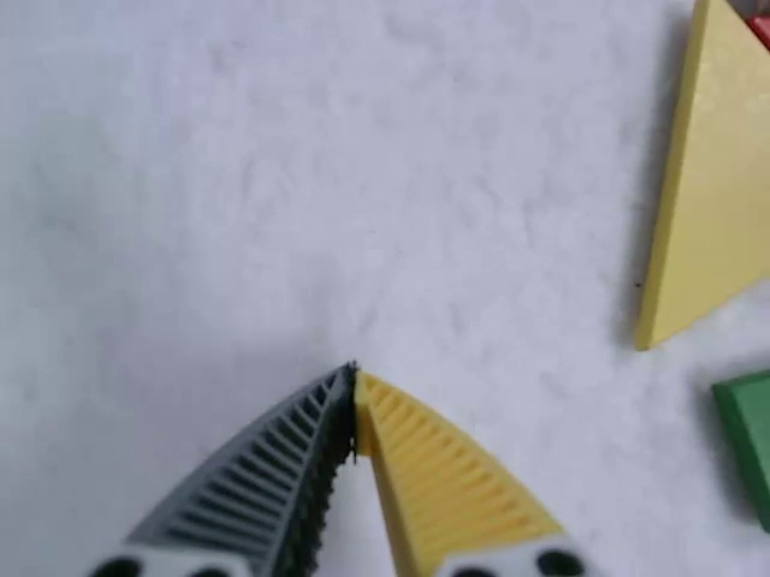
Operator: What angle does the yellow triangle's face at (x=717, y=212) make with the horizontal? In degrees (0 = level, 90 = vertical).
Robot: 3 degrees
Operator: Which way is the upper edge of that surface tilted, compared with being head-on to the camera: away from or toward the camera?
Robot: Away from the camera
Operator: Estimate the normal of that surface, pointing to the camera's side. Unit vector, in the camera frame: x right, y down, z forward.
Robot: (-0.05, -0.13, -0.99)
